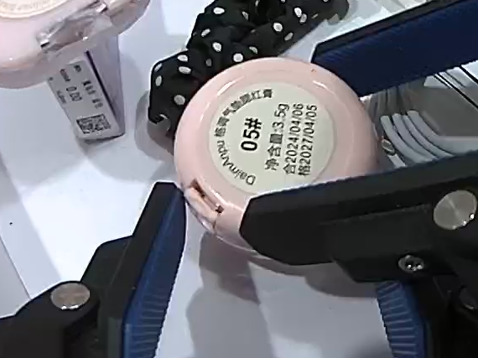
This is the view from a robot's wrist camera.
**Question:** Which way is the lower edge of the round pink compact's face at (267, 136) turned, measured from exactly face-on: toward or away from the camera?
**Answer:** Toward

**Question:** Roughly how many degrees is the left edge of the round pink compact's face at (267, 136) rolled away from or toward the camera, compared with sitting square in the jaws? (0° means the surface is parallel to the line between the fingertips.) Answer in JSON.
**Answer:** {"direction": "toward", "degrees": 1}

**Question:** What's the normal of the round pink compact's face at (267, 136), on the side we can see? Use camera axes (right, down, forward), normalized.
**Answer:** (-0.03, -0.34, -0.94)

